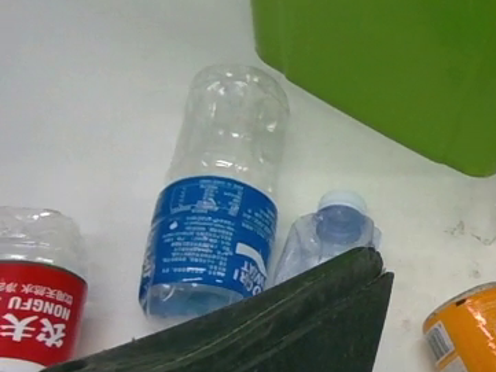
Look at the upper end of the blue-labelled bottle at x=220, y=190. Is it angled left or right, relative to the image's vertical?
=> Right
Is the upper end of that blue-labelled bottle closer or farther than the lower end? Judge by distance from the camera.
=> Farther
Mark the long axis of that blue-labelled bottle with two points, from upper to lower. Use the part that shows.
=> x=244, y=65 and x=197, y=319
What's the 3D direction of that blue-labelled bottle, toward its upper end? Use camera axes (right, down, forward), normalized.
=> [0.11, -0.80, 0.58]
